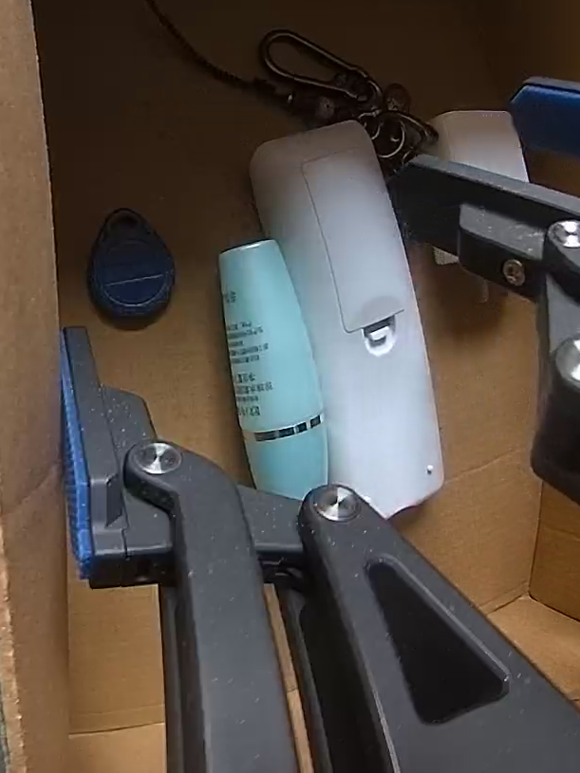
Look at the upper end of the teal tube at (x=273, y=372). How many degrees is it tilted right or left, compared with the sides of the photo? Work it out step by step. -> Ends: upper (x=244, y=244); lower (x=293, y=500)
Result: left by 11 degrees
